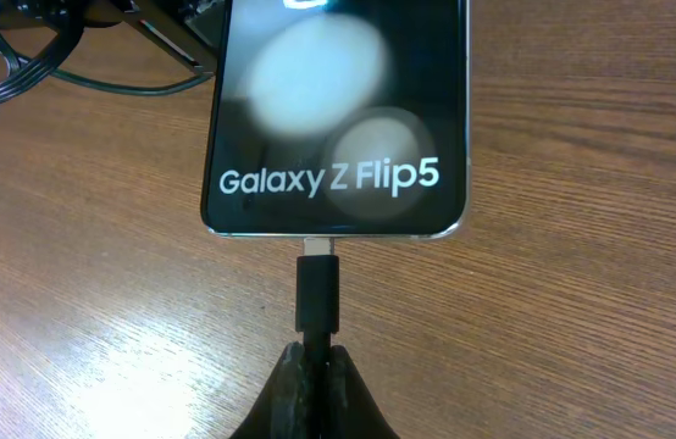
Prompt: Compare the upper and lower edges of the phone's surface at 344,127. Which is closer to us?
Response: lower

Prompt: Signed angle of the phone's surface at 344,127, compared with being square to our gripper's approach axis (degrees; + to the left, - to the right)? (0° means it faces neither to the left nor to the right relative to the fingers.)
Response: 22

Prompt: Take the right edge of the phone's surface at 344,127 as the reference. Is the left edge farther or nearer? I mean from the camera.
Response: farther

